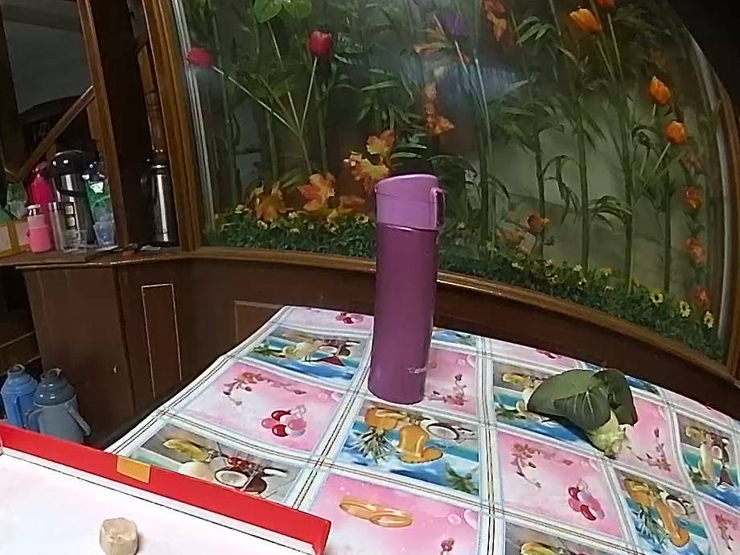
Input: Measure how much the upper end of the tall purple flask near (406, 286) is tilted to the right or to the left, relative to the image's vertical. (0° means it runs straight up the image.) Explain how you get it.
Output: Ends: upper (408, 170); lower (393, 402)
Result: right by 4 deg
